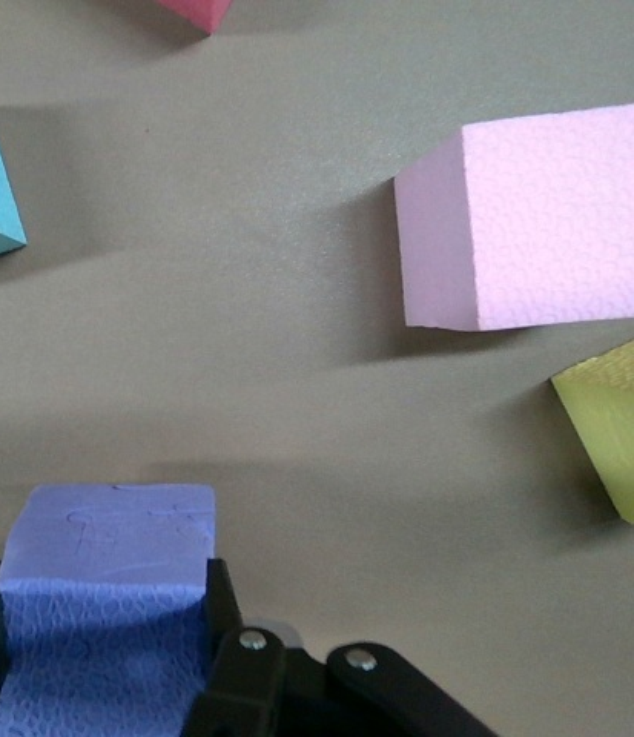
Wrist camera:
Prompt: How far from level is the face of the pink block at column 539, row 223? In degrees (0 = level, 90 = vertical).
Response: 2°

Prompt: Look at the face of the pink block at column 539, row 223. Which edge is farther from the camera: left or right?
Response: right

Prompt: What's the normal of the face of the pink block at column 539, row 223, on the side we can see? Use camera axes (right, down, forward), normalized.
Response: x=0.17, y=0.07, z=-0.98

